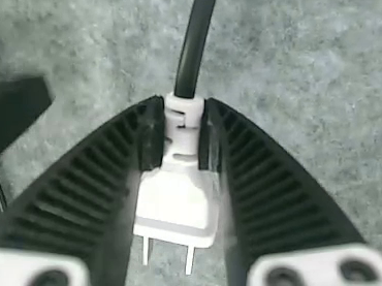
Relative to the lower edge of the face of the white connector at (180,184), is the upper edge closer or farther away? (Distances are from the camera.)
closer
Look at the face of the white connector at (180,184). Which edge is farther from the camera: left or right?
left
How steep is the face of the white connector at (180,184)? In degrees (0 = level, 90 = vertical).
4°
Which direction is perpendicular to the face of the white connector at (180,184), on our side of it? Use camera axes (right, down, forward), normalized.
(-0.13, 0.42, -0.90)
